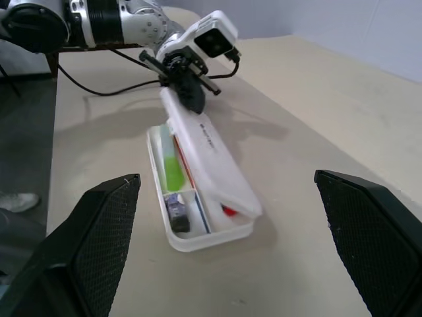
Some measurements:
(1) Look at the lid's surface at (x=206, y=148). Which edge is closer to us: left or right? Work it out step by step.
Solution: Normal (right, down, forward): [0.57, -0.69, -0.45]
Result: the left edge
